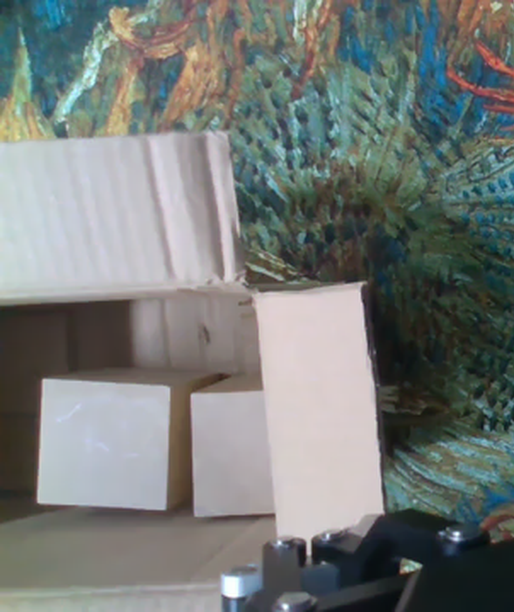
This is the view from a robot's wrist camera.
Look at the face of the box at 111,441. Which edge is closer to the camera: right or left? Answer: the right edge
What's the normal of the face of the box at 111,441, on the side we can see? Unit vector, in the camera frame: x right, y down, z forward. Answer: (-0.33, 0.01, -0.94)
